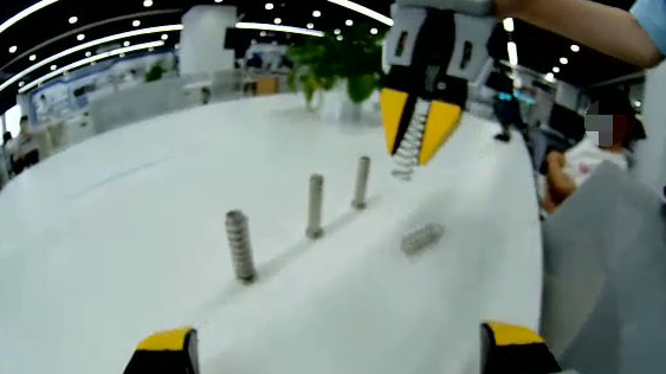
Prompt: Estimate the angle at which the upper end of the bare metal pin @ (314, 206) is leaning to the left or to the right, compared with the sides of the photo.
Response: Right by 3°.

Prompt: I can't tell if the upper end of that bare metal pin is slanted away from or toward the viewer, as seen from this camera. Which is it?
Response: Toward.

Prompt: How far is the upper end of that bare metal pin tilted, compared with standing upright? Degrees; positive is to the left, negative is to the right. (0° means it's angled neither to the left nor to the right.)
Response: 0

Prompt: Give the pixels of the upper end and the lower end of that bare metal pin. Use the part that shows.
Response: (316, 174) and (313, 238)

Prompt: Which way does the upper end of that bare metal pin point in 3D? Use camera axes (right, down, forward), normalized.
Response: (0.08, -0.89, -0.45)

